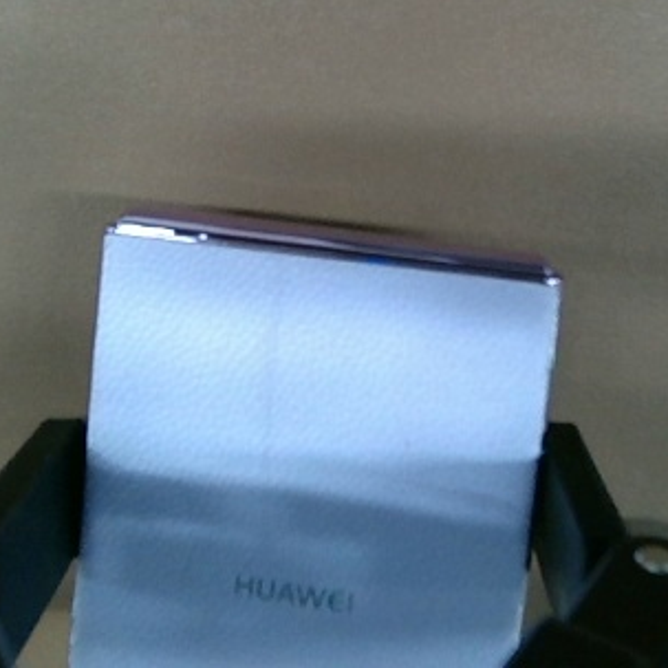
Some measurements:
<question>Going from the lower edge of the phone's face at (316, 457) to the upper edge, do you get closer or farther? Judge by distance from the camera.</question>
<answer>closer</answer>
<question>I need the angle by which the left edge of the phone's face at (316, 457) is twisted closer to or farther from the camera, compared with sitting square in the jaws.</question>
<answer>3° farther</answer>
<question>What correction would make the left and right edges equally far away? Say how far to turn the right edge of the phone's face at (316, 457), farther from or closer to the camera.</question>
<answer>turn it 7° farther from the camera</answer>
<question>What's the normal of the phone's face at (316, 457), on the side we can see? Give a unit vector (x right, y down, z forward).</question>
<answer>[-0.09, 0.22, -0.97]</answer>
